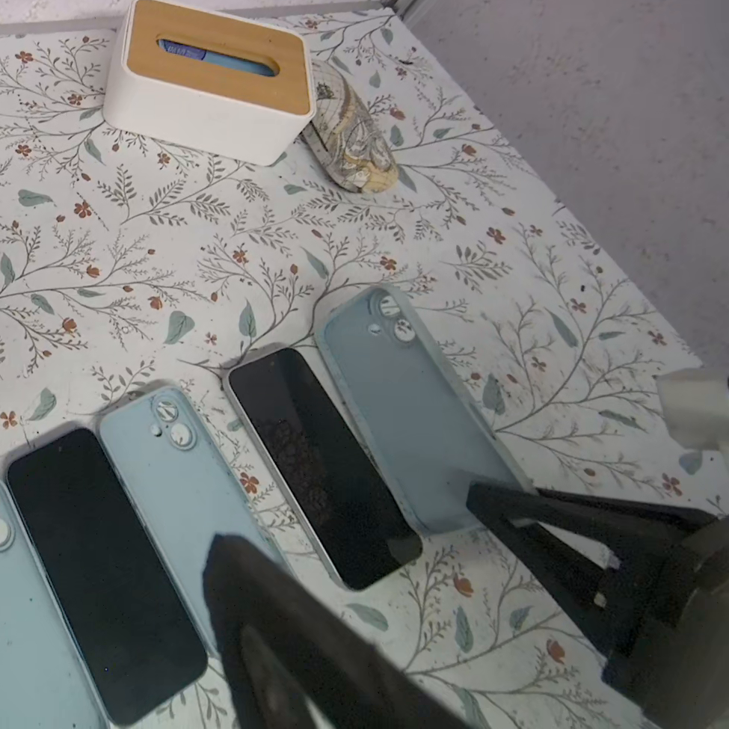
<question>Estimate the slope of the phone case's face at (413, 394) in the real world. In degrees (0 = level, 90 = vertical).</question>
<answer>83°.</answer>
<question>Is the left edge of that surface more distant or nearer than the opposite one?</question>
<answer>More distant.</answer>
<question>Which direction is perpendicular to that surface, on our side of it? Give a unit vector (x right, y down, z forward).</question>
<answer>(-0.66, -0.03, -0.75)</answer>
